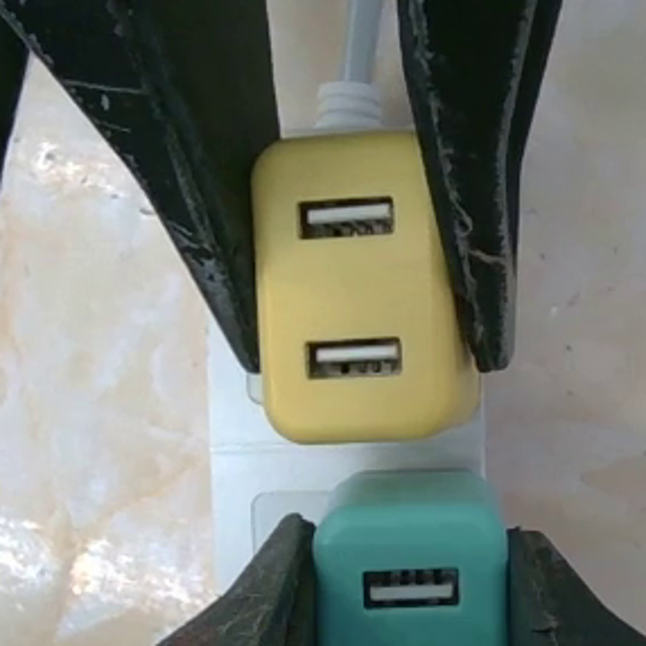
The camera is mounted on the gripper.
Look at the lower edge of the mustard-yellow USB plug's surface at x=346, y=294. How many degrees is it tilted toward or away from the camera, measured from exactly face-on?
toward by 4 deg
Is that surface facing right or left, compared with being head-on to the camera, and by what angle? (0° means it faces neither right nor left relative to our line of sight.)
left by 7 deg
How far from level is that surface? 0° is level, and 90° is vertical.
2 deg
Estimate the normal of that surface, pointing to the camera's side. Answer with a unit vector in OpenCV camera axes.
x=-0.14, y=-0.04, z=-0.99
